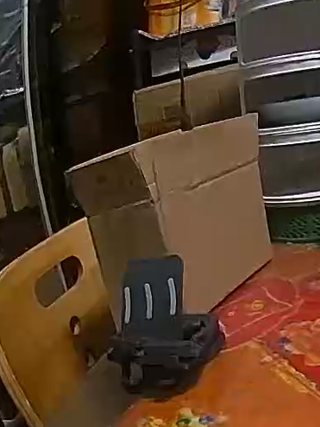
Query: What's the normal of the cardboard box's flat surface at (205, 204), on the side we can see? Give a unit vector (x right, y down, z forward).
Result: x=0.76, y=-0.07, z=-0.65
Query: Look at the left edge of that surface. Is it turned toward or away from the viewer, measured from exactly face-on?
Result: Toward the viewer
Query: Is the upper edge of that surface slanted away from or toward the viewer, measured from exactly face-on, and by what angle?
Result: 6° away from the viewer
